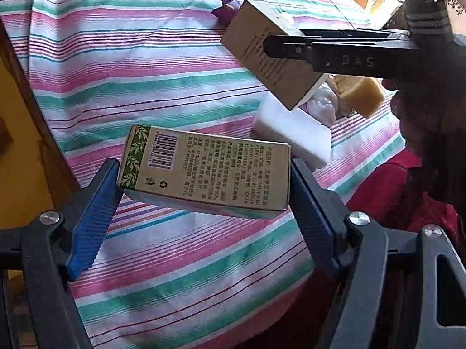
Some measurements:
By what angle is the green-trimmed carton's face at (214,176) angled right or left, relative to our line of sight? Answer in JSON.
{"direction": "right", "degrees": 2}
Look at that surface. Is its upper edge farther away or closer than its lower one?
Farther away.
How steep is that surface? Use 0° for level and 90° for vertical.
22 deg.
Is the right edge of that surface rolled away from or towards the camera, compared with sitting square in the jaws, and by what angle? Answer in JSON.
{"direction": "towards", "degrees": 1}
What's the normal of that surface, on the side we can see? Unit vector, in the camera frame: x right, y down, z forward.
(0.09, -0.31, -0.95)
